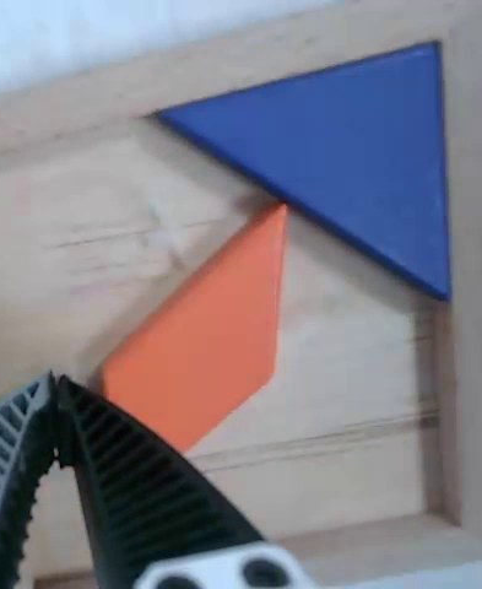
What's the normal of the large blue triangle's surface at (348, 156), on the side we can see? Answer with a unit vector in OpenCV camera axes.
(0.24, 0.27, -0.93)
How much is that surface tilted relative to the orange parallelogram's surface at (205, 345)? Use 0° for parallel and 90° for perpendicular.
3°
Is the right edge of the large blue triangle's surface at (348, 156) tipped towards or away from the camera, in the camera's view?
Away from the camera
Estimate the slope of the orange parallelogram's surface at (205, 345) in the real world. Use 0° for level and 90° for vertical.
5°
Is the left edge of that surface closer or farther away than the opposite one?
Closer
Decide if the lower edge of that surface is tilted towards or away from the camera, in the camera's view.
Away from the camera
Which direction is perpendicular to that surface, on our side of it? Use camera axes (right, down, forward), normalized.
(0.28, 0.30, -0.91)
